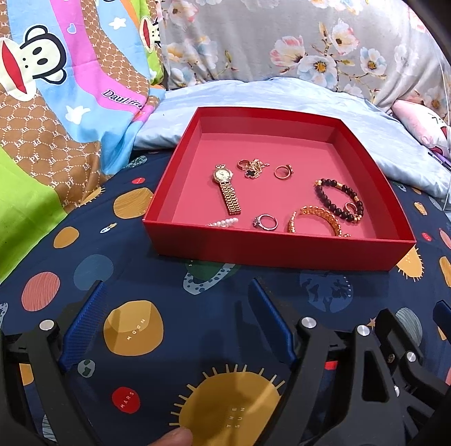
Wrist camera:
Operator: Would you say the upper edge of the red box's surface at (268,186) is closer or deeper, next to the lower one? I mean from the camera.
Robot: deeper
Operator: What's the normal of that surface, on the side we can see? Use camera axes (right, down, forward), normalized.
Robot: (0.00, -0.64, -0.77)
